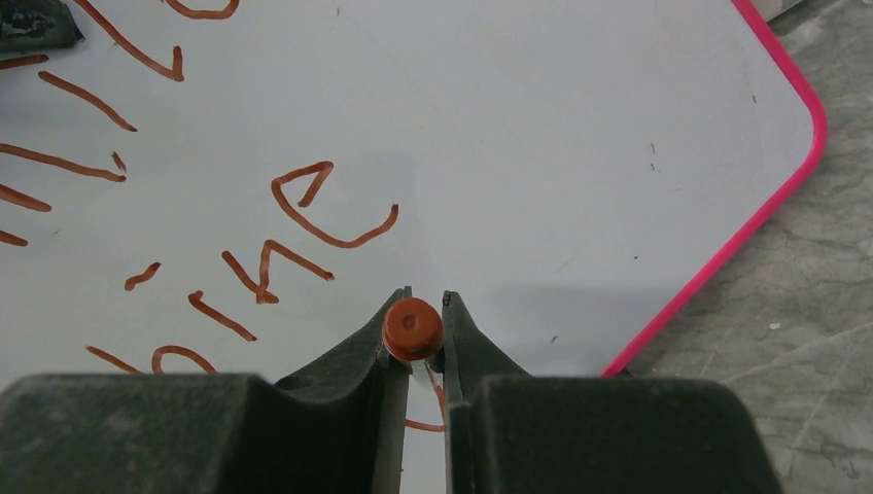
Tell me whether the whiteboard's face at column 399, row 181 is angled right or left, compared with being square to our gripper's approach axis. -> right
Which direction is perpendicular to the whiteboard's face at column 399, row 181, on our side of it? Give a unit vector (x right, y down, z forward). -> (0.13, 0.14, -0.98)
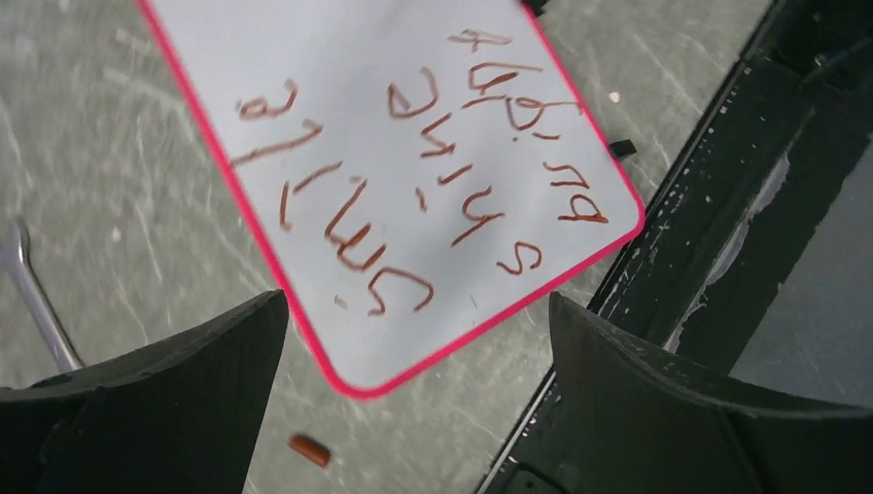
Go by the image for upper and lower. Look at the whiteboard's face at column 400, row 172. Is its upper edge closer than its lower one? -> nope
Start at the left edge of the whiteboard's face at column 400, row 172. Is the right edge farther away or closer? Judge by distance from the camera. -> farther away
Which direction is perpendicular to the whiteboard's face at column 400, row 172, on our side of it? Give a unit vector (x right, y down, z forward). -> (0.37, -0.28, -0.89)
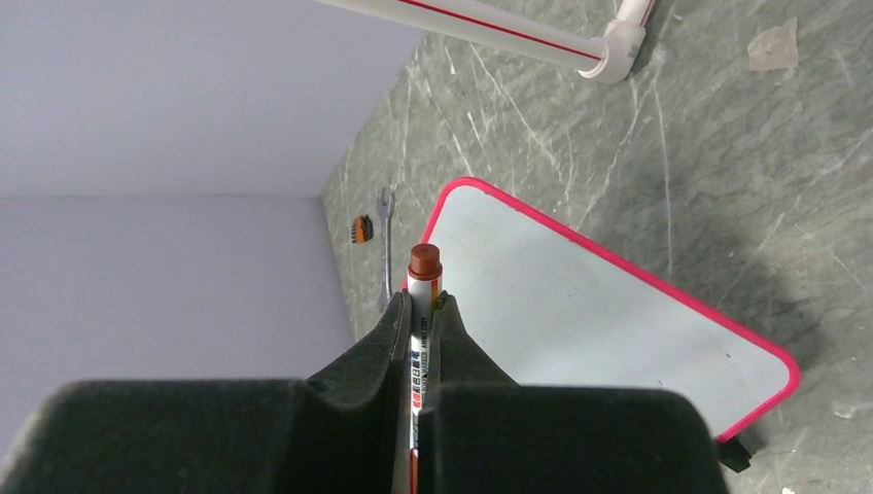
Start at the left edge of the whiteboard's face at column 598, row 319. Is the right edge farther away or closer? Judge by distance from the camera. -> closer
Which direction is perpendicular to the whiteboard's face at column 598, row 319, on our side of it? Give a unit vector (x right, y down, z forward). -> (-0.41, 0.43, -0.80)
